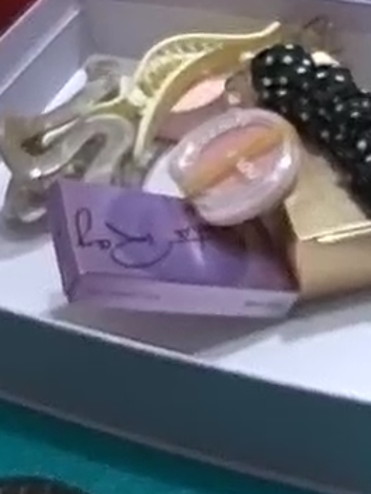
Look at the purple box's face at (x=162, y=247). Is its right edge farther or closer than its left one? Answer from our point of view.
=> Farther.
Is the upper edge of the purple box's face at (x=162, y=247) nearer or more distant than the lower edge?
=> More distant.
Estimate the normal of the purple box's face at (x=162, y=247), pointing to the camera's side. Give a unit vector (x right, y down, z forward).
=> [0.38, -0.69, -0.62]
